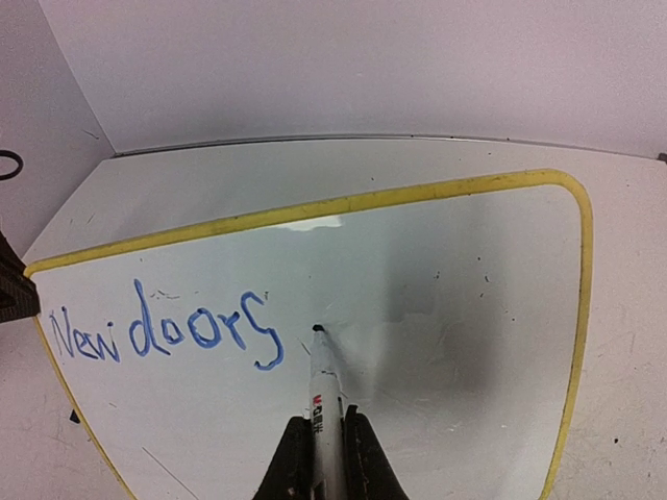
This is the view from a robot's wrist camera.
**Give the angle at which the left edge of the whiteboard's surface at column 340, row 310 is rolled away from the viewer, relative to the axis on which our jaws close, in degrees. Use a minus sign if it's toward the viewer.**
8

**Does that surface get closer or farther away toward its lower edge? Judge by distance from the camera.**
Farther away.

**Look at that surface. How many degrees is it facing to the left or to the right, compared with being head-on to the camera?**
To the left by 7°.

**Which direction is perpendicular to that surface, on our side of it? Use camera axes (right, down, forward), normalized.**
(-0.12, 0.25, -0.96)

